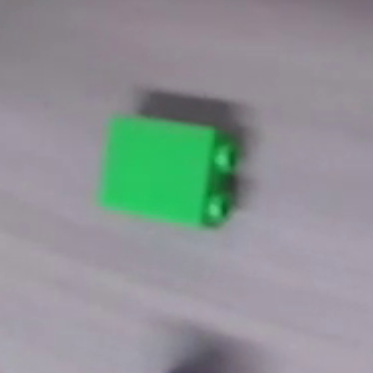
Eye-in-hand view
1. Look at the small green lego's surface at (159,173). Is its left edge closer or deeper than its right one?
Deeper
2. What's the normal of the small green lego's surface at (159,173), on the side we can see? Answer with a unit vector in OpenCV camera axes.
(-0.45, -0.07, -0.89)
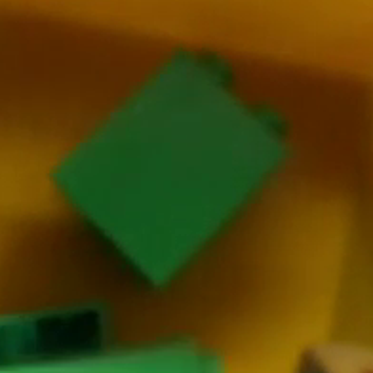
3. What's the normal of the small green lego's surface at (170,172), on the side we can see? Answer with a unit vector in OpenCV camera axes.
(0.09, -0.11, -0.99)
